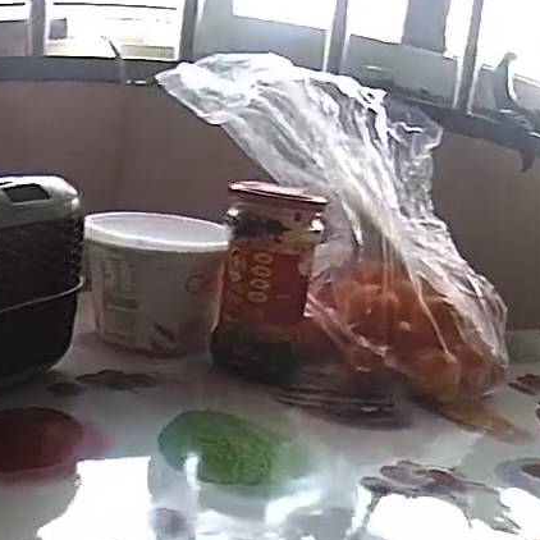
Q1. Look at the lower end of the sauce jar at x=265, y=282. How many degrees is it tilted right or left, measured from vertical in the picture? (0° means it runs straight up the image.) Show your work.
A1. Ends: lower x=250, y=379; upper x=279, y=185
Result: 9 degrees left

